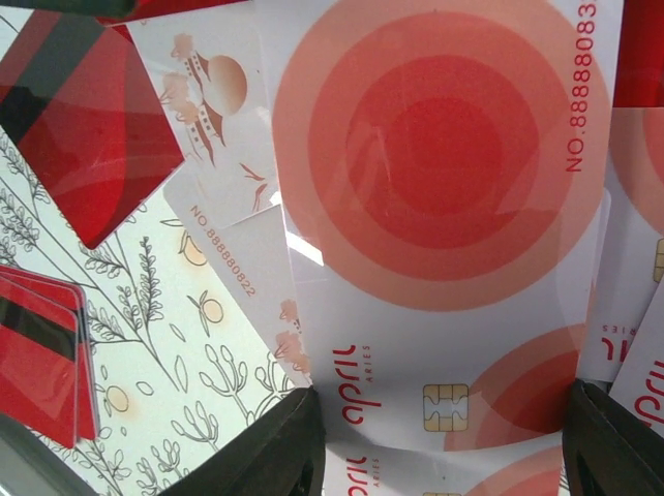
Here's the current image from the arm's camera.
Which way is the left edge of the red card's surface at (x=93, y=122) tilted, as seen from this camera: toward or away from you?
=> away
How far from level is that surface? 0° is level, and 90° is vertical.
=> 1°
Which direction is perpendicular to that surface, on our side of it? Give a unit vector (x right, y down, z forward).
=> [-0.50, 0.24, -0.83]
